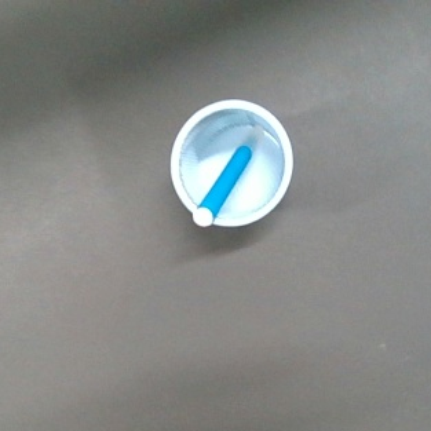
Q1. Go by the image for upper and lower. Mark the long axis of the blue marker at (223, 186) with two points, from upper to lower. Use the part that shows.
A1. (249, 146) and (198, 225)

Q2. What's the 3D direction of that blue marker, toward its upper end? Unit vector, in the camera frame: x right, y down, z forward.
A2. [0.37, -0.60, 0.71]

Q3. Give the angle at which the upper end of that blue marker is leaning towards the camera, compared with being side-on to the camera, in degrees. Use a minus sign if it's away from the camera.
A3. -48

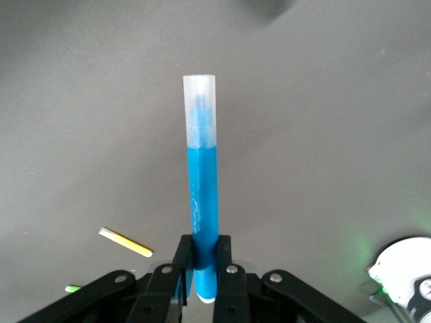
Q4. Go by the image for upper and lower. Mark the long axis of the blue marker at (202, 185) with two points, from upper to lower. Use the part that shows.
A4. (197, 75) and (208, 303)

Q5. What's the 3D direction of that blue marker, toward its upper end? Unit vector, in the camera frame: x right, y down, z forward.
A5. [-0.03, -0.96, -0.28]

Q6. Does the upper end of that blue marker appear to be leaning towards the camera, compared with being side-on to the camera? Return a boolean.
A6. True

